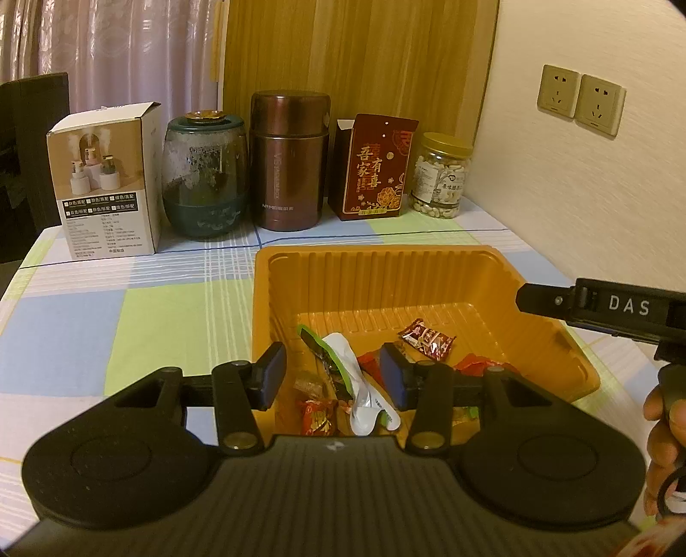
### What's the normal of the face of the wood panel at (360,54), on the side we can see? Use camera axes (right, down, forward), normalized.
(0.37, 0.58, -0.72)

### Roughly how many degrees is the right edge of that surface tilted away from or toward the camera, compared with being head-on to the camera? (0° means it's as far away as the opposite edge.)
away by 25°

